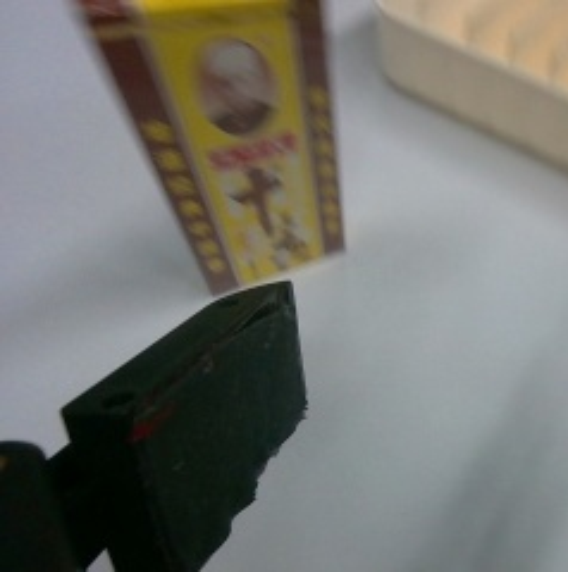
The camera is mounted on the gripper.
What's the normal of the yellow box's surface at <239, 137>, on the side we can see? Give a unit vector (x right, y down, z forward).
[0.35, 0.75, -0.57]

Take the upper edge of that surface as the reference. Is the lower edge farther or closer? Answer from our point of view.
Farther

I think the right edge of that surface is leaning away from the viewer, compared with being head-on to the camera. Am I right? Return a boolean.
True

